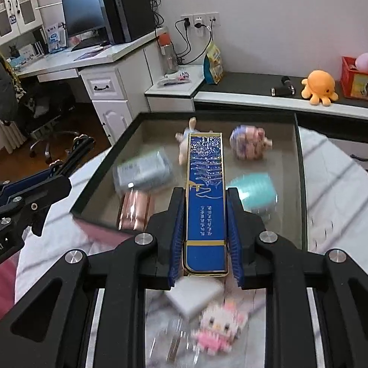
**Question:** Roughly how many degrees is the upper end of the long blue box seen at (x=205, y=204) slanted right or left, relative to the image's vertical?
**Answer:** Right by 1 degree

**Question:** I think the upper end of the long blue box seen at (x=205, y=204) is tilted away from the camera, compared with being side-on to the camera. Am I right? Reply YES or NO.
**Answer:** YES

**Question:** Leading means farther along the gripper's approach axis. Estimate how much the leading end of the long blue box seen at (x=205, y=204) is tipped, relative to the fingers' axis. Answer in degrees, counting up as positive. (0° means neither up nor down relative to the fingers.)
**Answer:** 39

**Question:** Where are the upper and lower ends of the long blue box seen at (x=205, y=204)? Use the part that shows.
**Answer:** (x=206, y=132) and (x=204, y=276)

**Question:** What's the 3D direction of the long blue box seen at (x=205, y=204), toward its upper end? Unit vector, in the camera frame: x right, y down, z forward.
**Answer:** x=0.06, y=-0.91, z=0.42

